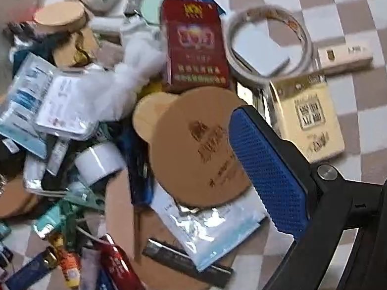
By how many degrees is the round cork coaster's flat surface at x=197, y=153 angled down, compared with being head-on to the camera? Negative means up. 2
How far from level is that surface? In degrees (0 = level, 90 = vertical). 26 degrees
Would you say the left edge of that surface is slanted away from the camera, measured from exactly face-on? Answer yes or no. No
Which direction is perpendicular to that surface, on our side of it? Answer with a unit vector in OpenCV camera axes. [0.26, 0.00, -0.97]
